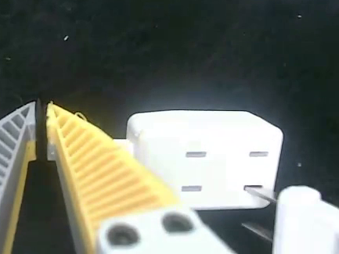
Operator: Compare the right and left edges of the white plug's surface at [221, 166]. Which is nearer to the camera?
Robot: Left
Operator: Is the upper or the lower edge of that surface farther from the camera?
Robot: Lower
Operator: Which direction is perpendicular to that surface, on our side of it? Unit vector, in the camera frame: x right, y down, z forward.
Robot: [0.38, 0.35, -0.86]
